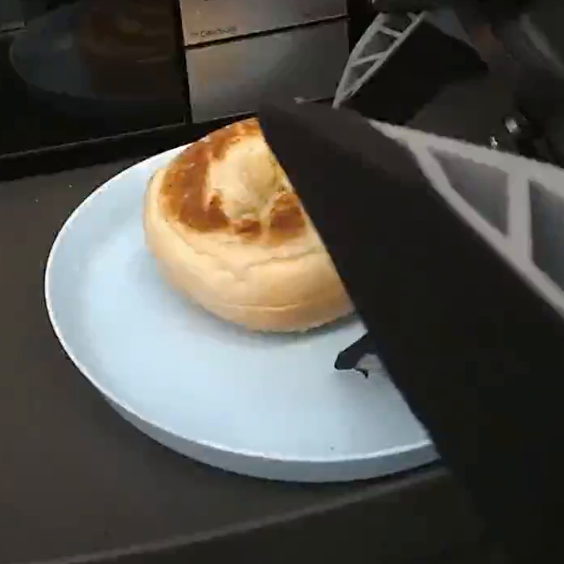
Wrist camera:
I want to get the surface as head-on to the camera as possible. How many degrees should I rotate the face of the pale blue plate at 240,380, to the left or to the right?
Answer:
Turn it 1° right.
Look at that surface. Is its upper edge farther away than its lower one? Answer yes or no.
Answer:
Yes.
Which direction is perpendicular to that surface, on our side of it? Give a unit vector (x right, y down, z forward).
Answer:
[0.00, -0.78, -0.63]
